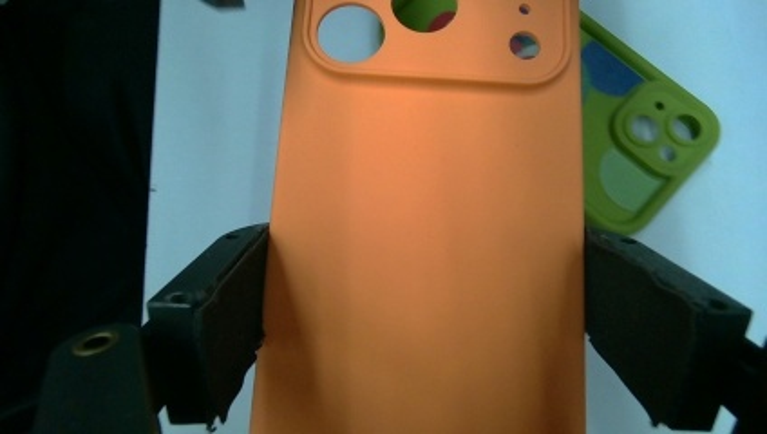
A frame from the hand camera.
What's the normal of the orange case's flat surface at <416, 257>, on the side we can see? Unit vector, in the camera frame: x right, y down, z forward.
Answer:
[0.00, -0.15, -0.99]
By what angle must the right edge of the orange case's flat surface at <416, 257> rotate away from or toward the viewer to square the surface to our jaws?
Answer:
turn it 1 deg away from the viewer
